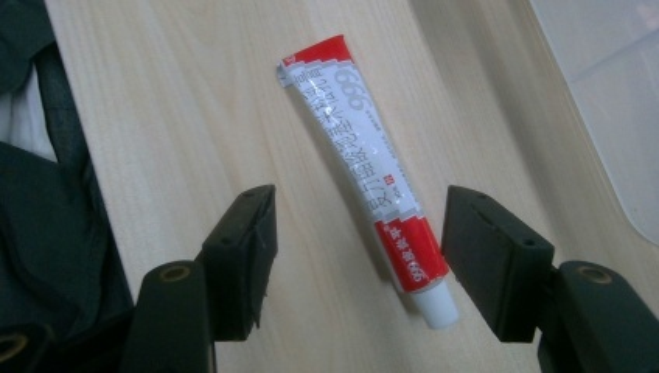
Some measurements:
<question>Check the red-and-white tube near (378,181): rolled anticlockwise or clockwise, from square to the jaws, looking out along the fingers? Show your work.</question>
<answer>Ends: upper (313,42); lower (446,327)
Axis, lower to upper (right, down, forward): x=-0.39, y=-0.90, z=0.17
Fingers: x=-0.01, y=-0.31, z=0.95
Result: anticlockwise</answer>
